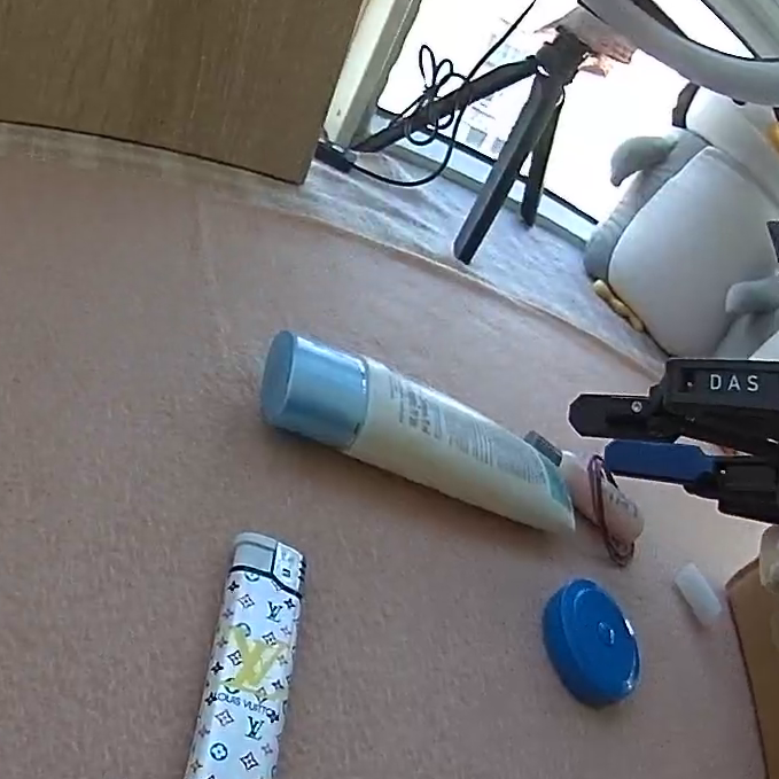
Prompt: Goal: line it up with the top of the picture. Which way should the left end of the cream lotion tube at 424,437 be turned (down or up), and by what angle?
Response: Turn it 25 degrees down.

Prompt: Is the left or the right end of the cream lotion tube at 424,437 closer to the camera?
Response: Left.

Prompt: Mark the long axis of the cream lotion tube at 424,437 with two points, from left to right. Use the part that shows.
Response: 262,368 and 579,517

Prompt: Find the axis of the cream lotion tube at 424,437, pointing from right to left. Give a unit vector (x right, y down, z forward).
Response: [-0.84, -0.35, -0.41]

